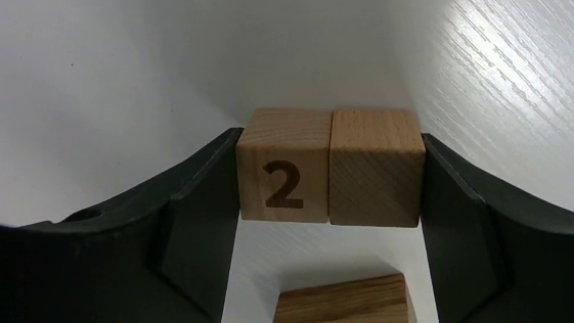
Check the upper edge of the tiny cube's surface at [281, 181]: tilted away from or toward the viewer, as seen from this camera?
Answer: toward the viewer
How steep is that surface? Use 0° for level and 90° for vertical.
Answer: 3°
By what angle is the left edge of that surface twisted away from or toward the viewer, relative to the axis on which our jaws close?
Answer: away from the viewer by 2°
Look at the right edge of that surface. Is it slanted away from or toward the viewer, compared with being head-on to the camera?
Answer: toward the viewer
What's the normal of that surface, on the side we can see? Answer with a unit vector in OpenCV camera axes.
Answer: x=-0.13, y=0.50, z=-0.85
